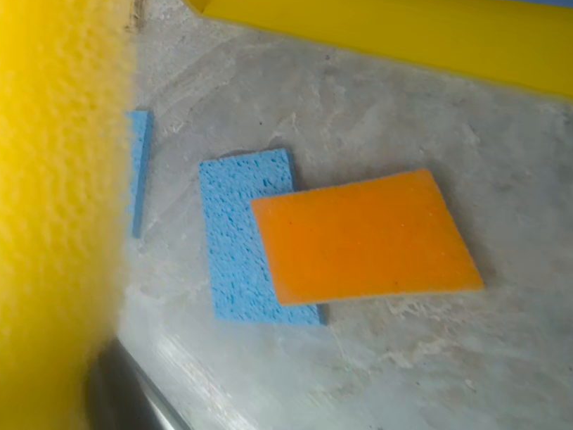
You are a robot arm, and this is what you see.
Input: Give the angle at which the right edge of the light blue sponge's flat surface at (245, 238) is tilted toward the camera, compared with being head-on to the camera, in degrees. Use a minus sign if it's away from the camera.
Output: 19
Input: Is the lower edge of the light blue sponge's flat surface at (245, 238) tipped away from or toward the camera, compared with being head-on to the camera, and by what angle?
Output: Toward by 7°.
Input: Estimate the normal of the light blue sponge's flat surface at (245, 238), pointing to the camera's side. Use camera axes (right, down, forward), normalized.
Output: [-0.26, -0.14, -0.96]
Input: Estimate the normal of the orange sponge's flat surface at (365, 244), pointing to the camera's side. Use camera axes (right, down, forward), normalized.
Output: [-0.12, -0.20, -0.97]
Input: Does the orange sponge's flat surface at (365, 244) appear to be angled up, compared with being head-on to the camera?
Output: Yes.
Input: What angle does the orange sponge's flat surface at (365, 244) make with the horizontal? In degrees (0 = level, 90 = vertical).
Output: 9°.
